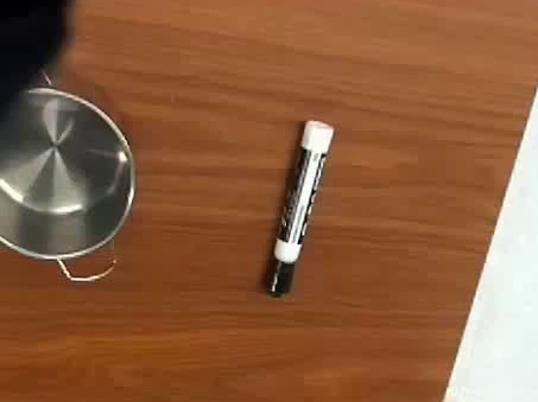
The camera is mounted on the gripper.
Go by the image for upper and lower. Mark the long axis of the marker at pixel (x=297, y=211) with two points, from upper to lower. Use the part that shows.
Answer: (x=320, y=122) and (x=275, y=296)
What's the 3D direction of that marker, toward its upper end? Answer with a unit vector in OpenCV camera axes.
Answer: [0.23, -0.92, -0.31]
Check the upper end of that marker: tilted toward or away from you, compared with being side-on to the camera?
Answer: toward
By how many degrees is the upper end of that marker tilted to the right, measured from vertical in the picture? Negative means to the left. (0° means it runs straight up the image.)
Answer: 15
